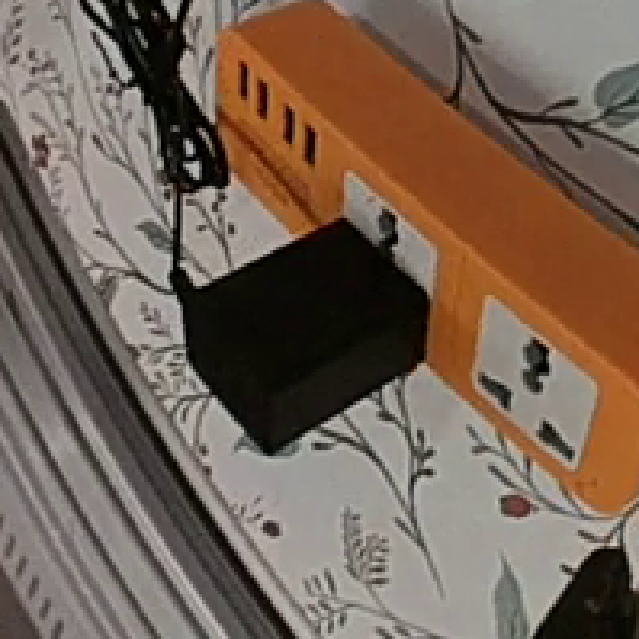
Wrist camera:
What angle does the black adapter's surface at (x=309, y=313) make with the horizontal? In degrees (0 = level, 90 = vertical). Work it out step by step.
Normal (right, down, forward): [-0.01, -0.52, -0.85]
Up: [-0.71, 0.12, -0.70]
Result: 57 degrees
